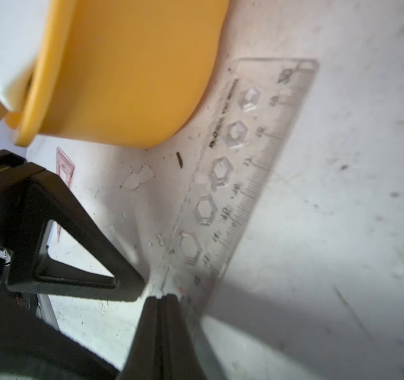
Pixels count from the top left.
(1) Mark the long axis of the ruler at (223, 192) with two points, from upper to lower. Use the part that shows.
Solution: (286, 52) and (166, 316)
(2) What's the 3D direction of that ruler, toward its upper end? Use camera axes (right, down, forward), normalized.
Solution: [0.39, -0.89, -0.23]
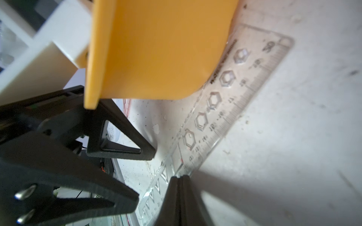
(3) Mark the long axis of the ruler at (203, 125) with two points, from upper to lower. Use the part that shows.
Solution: (273, 29) and (136, 217)
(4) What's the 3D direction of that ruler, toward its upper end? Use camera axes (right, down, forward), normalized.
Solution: [0.44, -0.73, -0.52]
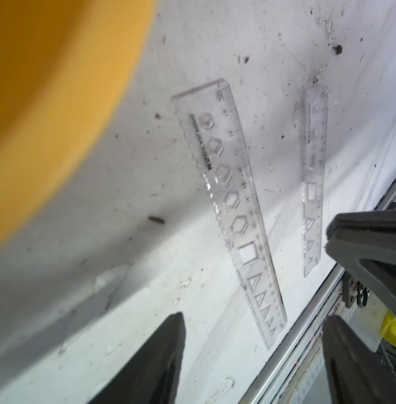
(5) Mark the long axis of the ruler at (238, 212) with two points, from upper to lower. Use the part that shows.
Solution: (198, 85) and (279, 344)
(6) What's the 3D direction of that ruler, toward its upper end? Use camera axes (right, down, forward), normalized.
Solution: [-0.35, -0.81, -0.48]
